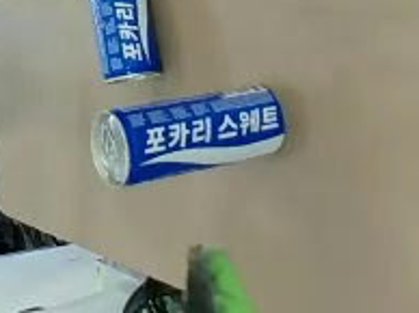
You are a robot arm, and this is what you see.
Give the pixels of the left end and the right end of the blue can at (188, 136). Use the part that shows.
(92, 153) and (284, 118)
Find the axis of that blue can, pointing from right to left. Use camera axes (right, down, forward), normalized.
(-0.88, 0.17, -0.45)
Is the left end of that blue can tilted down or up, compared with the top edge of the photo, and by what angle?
down by 10 degrees
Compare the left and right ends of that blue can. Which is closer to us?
left
